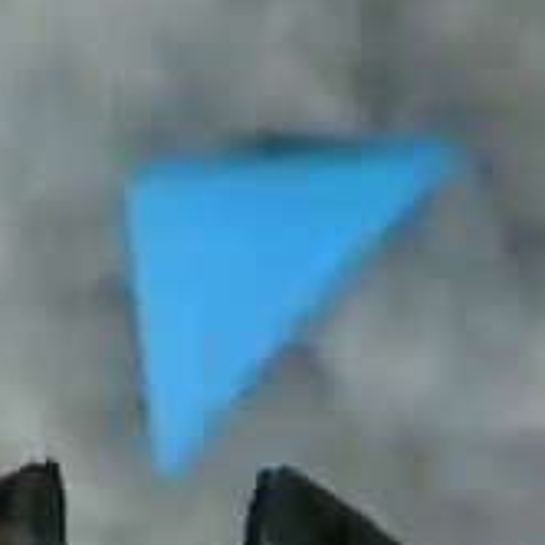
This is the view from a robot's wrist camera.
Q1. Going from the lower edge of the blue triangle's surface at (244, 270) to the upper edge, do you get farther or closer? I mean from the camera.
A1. Closer

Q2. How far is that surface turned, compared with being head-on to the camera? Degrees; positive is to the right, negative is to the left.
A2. -1

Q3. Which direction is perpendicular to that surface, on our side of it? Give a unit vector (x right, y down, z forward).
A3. [-0.01, 0.32, -0.95]

